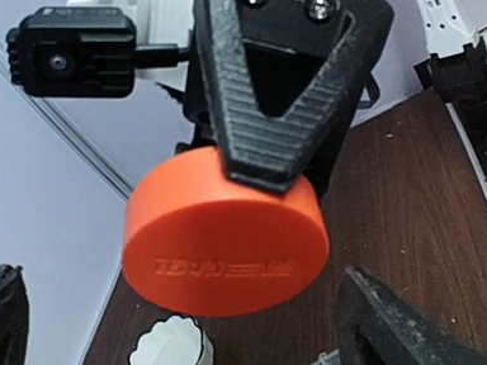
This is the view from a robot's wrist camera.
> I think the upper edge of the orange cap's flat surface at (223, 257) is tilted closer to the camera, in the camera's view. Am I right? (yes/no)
Yes.
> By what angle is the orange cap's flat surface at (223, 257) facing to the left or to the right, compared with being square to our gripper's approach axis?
Left by 1 deg.
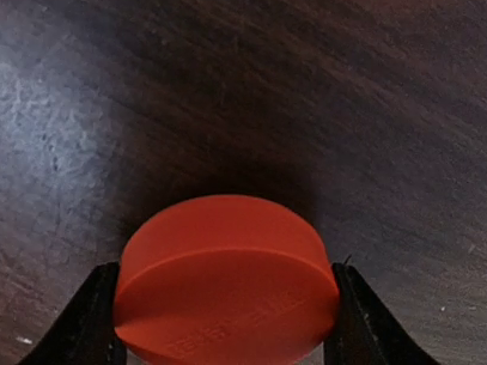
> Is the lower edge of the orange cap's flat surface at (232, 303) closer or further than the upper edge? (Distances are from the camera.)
Further.
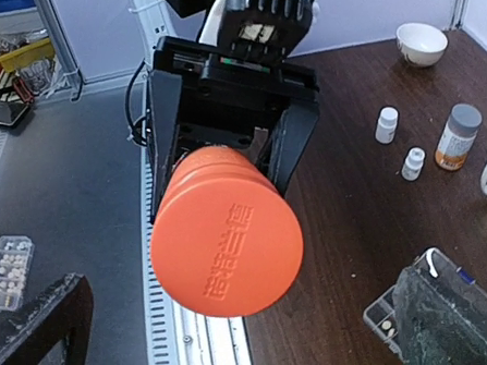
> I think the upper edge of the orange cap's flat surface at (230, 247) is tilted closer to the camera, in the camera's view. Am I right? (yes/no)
Yes.
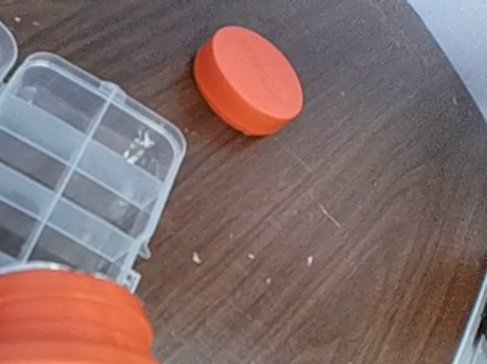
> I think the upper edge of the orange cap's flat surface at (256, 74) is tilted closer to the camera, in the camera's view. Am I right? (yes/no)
No.
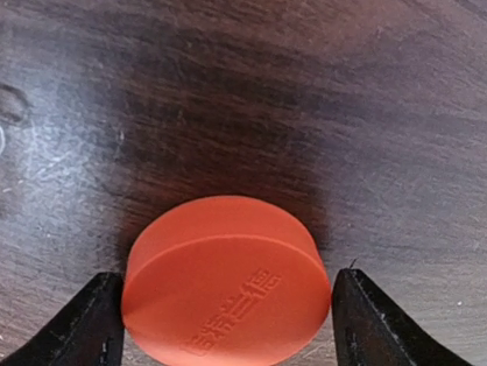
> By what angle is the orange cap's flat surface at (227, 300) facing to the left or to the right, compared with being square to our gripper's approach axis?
Right by 3 deg.
